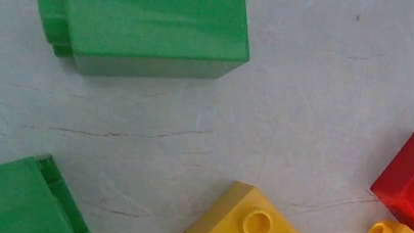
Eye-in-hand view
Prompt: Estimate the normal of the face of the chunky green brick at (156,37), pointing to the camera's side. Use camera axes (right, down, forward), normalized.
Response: (0.22, -0.03, -0.98)

